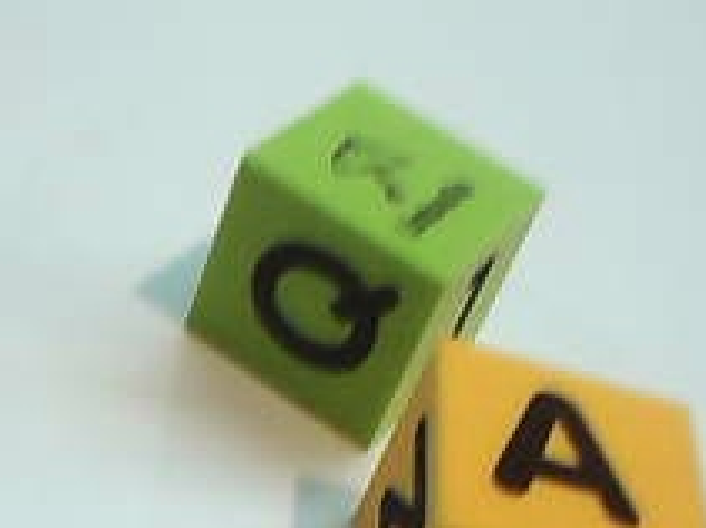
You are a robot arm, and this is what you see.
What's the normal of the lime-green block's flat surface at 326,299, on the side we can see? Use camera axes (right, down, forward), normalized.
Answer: x=-0.47, y=0.39, z=-0.79
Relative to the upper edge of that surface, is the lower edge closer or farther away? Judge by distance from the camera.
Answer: Farther away.
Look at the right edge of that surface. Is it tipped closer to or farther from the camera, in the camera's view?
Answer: Closer.
